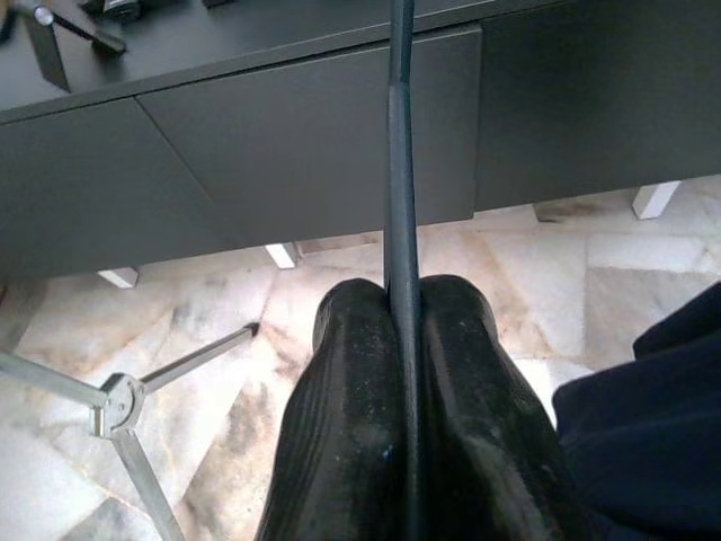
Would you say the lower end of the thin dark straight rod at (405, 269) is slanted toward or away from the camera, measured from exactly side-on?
Toward
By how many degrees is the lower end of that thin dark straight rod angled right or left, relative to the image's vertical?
Right by 3 degrees
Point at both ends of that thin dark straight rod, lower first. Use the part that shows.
(417, 540) and (393, 0)
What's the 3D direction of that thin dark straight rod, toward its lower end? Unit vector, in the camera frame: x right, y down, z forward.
x=-0.01, y=0.85, z=-0.53
